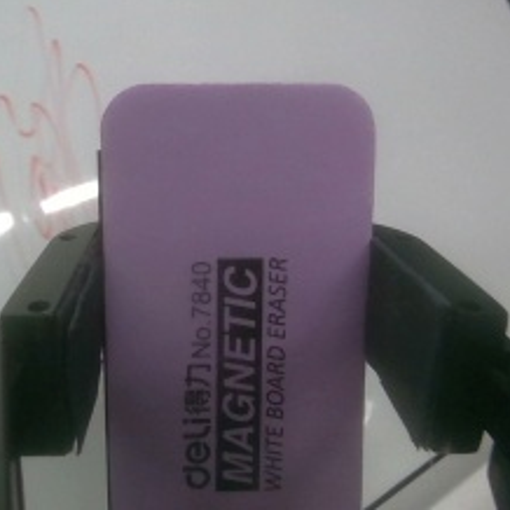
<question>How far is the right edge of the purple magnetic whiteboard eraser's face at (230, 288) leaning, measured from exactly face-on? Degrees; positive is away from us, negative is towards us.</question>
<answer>2</answer>
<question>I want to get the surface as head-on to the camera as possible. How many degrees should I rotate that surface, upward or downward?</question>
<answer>turn it 6° upward</answer>
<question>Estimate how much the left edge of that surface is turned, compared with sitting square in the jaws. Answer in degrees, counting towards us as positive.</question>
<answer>-3</answer>
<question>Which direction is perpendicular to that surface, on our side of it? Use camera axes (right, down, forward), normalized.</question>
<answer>(0.09, 0.05, -1.00)</answer>
